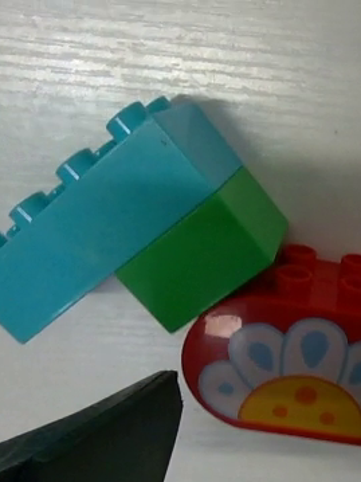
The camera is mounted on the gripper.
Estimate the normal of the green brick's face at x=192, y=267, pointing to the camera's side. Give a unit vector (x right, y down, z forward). (-0.25, 0.32, -0.91)
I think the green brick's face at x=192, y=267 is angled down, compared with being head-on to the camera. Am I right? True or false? true
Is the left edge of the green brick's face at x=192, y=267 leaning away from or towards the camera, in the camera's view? away from the camera
